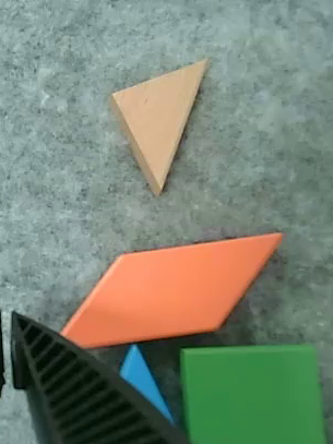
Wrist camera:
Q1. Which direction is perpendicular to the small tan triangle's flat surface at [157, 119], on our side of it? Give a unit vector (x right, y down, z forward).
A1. x=0.16, y=-0.28, z=-0.95

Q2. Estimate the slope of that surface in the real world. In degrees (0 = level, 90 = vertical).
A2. 2 degrees.

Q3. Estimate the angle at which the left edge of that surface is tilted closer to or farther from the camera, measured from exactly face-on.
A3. 9 degrees closer.

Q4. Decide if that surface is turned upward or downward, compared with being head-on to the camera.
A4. Up.

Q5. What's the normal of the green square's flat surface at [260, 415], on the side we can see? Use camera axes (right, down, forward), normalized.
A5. x=0.16, y=-0.26, z=-0.95

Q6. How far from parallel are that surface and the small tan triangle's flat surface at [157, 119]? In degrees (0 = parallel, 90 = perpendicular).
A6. 1 degree.

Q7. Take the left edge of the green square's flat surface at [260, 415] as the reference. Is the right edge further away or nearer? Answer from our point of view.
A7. Further away.

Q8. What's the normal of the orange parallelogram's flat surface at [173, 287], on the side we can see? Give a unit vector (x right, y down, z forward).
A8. x=0.12, y=-0.32, z=-0.94

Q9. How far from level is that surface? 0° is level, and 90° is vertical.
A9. 5 degrees.

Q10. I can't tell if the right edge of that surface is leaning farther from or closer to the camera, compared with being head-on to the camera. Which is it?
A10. Farther.

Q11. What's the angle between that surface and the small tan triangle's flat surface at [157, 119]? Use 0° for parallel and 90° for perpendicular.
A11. 3 degrees.

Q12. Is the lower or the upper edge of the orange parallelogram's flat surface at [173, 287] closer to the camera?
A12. Lower.

